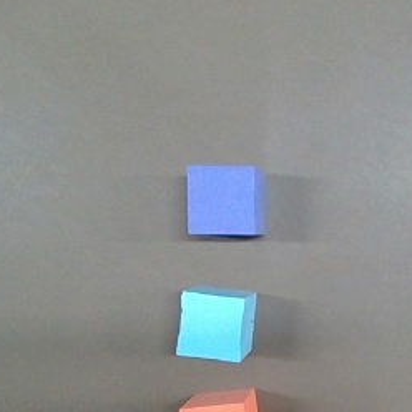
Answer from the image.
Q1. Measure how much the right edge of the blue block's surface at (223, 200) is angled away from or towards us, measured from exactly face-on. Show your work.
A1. Normal (right, down, forward): x=-0.25, y=-0.02, z=-0.97
Result: Towards by 13 deg

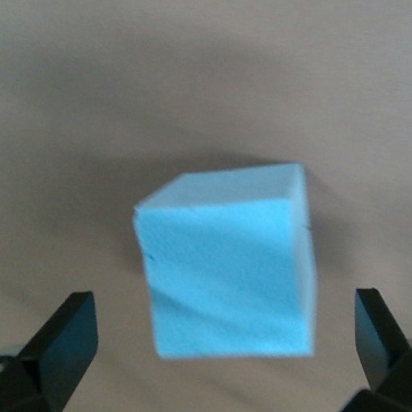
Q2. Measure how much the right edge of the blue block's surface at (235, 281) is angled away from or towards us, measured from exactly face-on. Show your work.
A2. Normal (right, down, forward): x=-0.24, y=0.27, z=-0.93
Result: Towards by 11 deg

